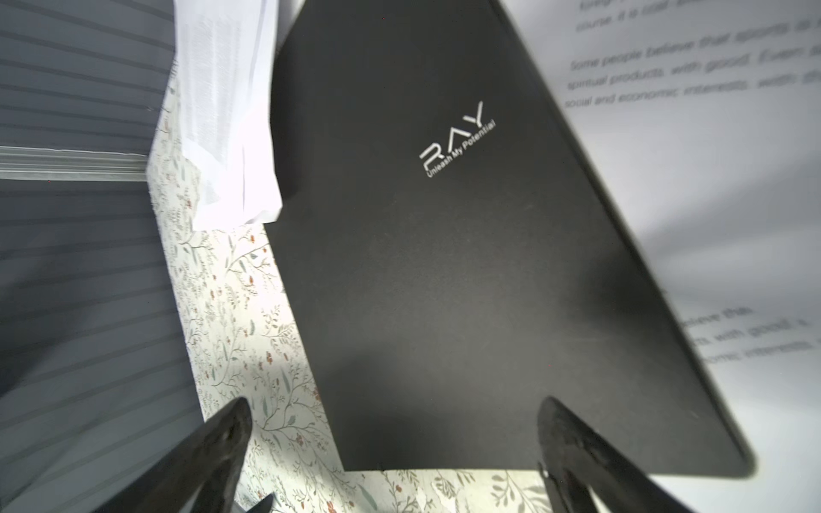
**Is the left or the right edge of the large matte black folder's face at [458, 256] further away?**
Left

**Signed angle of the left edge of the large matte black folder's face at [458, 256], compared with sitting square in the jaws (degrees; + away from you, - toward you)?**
40

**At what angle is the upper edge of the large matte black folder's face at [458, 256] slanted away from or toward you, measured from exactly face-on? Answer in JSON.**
{"direction": "toward", "degrees": 10}

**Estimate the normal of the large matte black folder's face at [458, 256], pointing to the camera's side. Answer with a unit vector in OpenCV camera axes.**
(-0.60, 0.15, -0.78)

